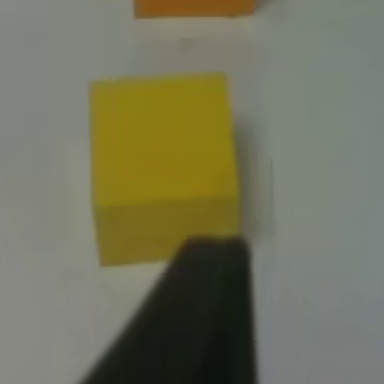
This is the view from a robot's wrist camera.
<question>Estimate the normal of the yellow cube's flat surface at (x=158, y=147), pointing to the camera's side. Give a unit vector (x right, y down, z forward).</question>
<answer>(0.02, -0.41, -0.91)</answer>
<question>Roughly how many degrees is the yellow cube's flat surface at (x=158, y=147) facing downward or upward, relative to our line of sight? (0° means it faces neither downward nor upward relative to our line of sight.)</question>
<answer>upward by 26°</answer>
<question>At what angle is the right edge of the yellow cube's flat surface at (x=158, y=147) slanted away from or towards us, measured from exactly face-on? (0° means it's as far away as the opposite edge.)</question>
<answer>0°</answer>
